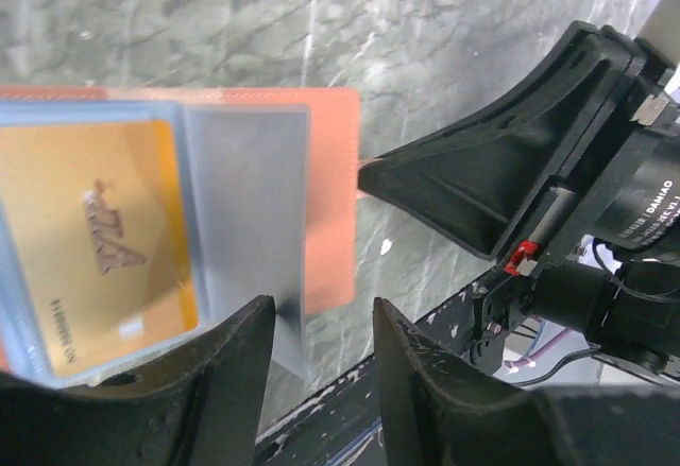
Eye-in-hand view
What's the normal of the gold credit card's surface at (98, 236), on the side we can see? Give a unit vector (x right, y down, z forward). x=0.67, y=0.22, z=-0.71
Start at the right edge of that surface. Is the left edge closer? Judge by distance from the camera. Yes
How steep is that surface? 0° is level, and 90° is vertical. 2°
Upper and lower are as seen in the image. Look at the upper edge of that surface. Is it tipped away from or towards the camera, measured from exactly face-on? Towards
